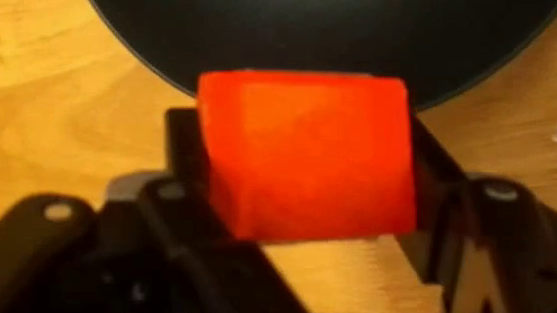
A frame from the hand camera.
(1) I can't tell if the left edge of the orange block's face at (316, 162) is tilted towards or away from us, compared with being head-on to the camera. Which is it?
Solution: Towards
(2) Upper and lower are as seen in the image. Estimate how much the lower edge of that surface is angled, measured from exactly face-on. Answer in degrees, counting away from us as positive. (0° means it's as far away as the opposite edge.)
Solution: -4
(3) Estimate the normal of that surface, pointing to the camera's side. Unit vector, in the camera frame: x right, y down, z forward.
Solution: (0.29, -0.07, -0.95)
